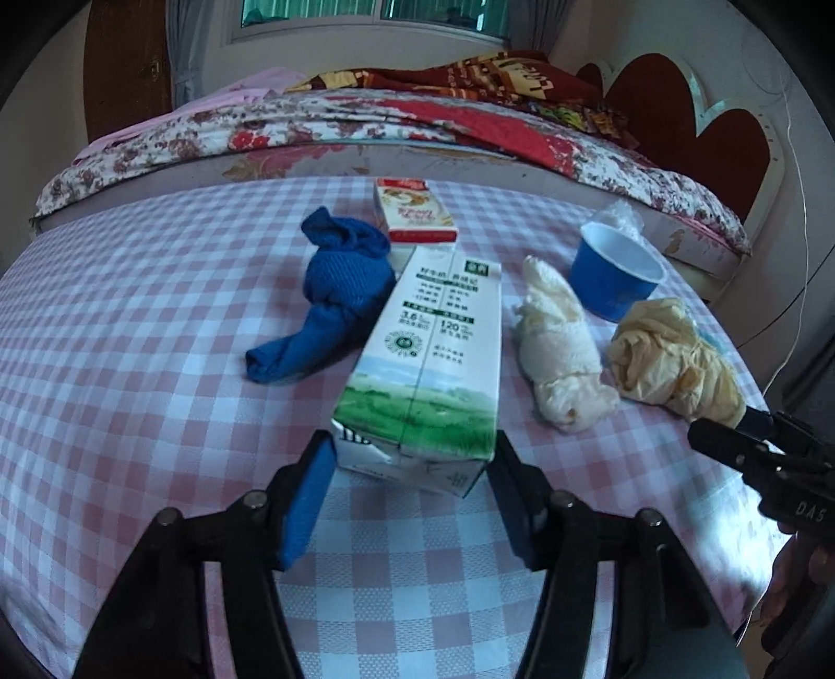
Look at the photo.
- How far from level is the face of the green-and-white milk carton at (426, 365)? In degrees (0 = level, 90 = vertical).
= 2°.
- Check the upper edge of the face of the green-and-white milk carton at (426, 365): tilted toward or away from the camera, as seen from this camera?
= Away from the camera.
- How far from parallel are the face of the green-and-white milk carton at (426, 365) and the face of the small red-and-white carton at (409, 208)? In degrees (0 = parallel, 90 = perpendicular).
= 4°.
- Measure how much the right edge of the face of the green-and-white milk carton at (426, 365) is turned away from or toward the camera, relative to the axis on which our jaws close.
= 3° away from the camera.
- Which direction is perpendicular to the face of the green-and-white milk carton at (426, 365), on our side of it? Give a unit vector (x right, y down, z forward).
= x=0.09, y=-0.69, z=-0.72
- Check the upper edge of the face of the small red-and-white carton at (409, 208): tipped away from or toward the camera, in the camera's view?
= Away from the camera.
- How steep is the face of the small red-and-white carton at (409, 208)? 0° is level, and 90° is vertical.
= 3°.
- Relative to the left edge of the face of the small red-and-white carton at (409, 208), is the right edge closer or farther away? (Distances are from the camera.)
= Farther away.
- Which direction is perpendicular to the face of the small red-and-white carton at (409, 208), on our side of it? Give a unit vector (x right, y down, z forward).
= x=0.17, y=-0.69, z=-0.71
